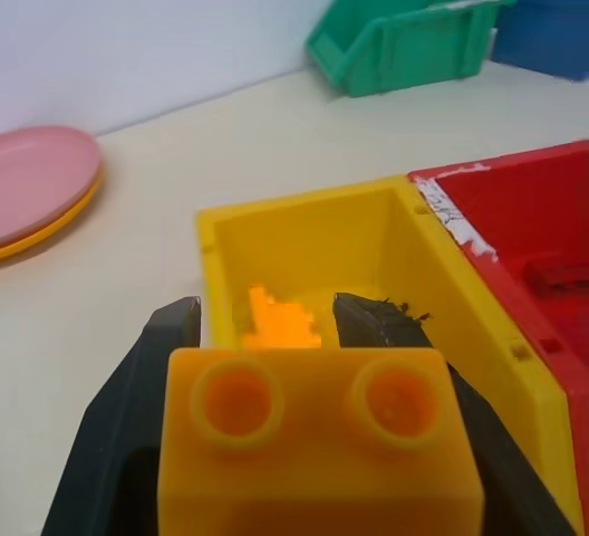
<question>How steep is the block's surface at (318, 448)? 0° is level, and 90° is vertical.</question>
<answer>18°.</answer>
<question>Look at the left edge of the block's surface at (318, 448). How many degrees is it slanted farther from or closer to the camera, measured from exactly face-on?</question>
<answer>Closer by 10°.</answer>
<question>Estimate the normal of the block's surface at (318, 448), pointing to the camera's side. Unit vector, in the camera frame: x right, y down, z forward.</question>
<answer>(0.12, -0.48, -0.87)</answer>
